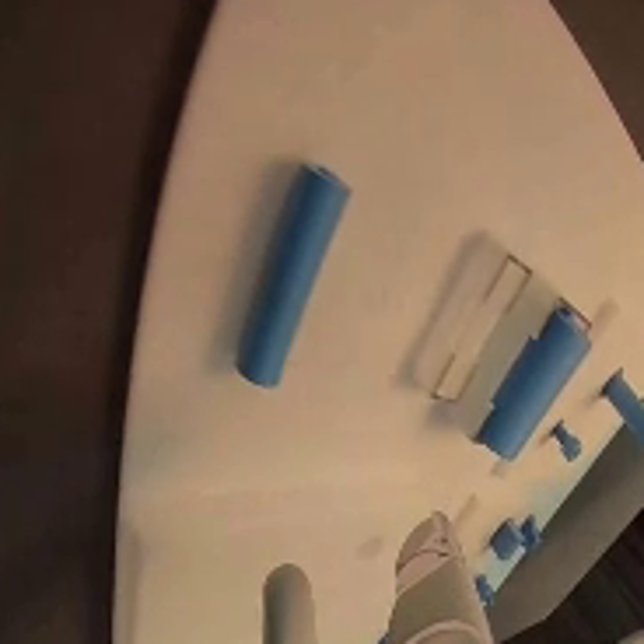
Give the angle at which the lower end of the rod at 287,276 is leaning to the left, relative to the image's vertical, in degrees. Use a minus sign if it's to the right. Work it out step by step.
Ends: lower 251,382; upper 328,170
Result: 20
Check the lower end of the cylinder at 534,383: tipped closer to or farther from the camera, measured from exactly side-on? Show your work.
Ends: lower 490,451; upper 580,314
Axis, upper to lower (right, down, forward): x=-0.38, y=0.85, z=0.36
Result: Farther from the camera.
